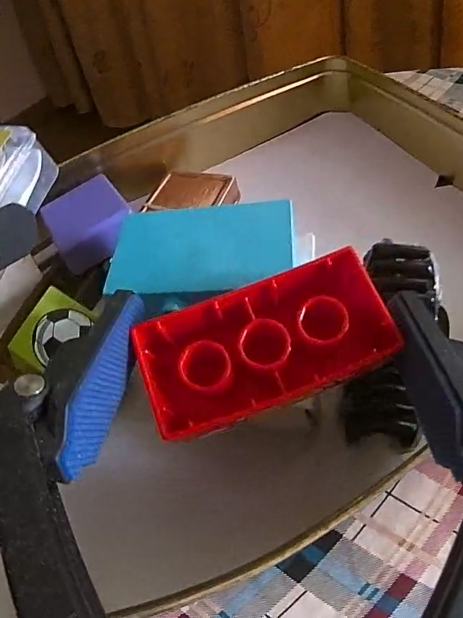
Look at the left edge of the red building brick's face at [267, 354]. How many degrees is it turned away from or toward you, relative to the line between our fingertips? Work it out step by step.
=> Normal (right, down, forward): x=-0.18, y=-0.30, z=-0.94
Line between the fingertips: x=1.00, y=0.01, z=-0.07
Result: 7° away from me.
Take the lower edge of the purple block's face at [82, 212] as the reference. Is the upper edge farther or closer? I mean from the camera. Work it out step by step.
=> Normal (right, down, forward): x=-0.14, y=-0.50, z=-0.85
Result: Farther.
